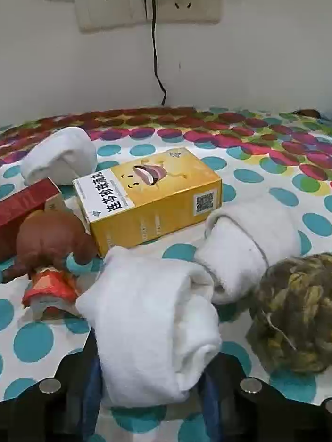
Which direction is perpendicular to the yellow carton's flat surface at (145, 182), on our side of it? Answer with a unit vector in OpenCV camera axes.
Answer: (-0.05, -0.74, -0.67)
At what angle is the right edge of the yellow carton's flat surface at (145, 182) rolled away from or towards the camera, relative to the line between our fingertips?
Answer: Towards the camera by 5 deg
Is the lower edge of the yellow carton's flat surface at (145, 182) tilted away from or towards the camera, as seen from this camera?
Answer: Towards the camera
